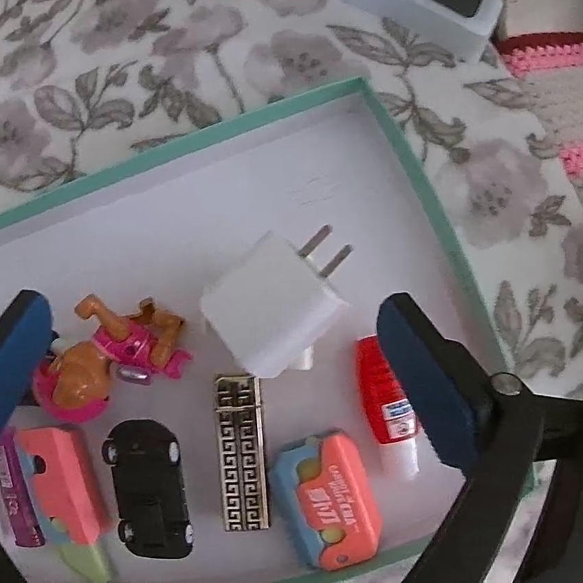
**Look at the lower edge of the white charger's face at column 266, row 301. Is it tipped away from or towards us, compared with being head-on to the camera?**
Towards.

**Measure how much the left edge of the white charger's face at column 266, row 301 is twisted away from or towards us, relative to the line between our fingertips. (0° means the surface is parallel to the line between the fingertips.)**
30 degrees away.

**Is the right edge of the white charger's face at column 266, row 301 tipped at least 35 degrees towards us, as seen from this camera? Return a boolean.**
False

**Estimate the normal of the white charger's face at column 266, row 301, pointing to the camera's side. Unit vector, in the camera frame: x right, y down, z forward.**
(-0.33, -0.16, -0.93)

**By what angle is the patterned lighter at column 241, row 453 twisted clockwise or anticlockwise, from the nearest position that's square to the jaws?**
5 degrees anticlockwise.

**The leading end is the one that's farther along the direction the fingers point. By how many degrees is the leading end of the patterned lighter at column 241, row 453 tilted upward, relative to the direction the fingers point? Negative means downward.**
51

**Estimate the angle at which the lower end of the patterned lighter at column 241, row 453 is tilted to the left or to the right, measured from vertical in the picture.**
4 degrees right.

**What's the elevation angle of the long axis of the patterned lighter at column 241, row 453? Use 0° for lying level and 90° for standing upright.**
1 degree.

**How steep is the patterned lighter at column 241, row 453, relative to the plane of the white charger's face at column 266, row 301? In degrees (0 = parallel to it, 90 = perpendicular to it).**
4 degrees.

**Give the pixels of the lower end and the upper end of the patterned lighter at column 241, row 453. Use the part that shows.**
column 246, row 531 and column 236, row 373

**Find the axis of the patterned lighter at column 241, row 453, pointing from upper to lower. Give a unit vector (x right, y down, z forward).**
(0.11, 0.99, -0.13)

